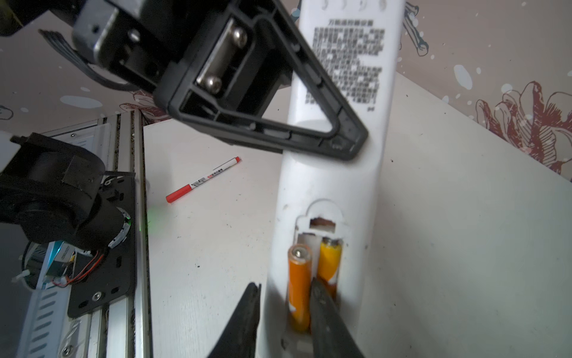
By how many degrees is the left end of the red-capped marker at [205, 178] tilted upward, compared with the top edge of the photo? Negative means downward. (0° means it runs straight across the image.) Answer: -31
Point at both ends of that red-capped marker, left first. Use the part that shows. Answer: [166, 201] and [239, 158]
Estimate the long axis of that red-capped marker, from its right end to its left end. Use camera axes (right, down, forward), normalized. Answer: [-0.76, 0.51, -0.40]
